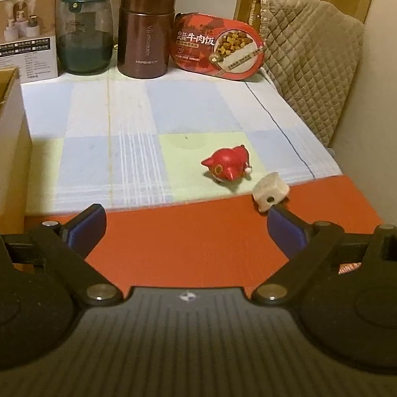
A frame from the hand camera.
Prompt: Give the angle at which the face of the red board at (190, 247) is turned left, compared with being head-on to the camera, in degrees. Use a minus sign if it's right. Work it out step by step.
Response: Normal (right, down, forward): [0.16, -0.63, -0.76]
Result: -9

